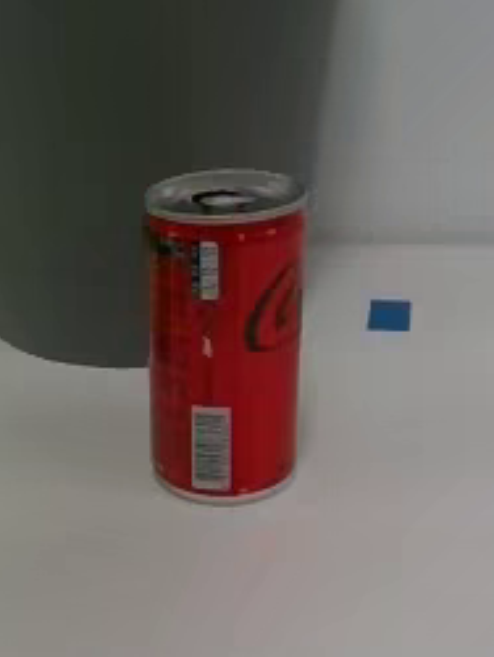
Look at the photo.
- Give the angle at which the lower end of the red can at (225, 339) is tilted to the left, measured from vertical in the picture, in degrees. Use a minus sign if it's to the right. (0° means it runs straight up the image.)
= 1
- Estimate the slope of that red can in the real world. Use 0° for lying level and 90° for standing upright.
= 90°
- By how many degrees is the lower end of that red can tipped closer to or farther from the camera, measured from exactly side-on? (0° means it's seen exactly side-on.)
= farther by 25°
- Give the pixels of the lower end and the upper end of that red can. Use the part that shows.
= (222, 500) and (227, 171)
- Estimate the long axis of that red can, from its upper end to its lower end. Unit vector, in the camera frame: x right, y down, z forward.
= [-0.01, 0.92, 0.40]
